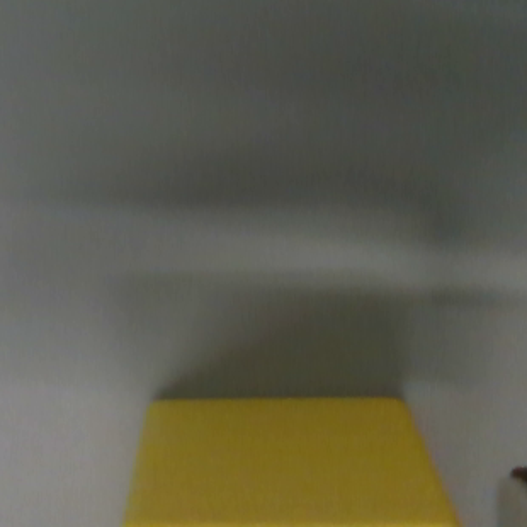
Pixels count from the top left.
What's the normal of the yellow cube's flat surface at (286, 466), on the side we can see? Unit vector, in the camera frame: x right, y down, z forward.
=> [-0.02, -0.96, -0.28]
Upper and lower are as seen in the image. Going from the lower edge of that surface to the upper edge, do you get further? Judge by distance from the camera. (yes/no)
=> yes
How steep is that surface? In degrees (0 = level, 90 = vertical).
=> 89°
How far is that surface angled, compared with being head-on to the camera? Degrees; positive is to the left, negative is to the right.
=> 1
